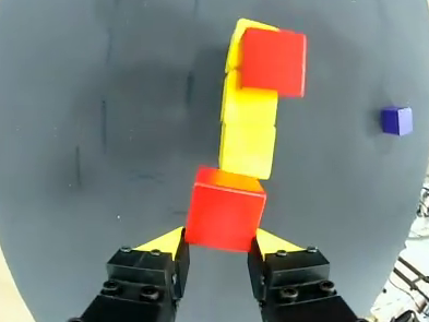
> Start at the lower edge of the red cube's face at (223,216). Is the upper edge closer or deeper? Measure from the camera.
Closer
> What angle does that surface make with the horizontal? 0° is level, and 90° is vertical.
6 degrees
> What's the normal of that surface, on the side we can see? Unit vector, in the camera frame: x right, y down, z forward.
(-0.03, 0.22, -0.98)
